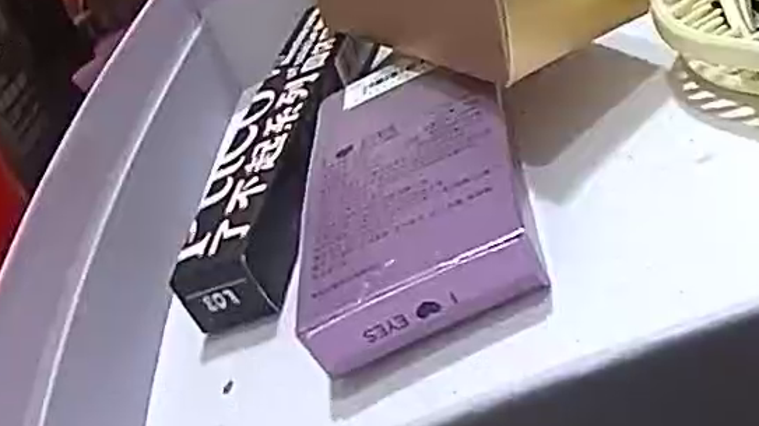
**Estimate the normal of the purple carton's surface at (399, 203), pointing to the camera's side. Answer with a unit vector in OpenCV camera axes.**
(-0.44, -0.71, -0.55)

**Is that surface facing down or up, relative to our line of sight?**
Up

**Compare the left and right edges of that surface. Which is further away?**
Left

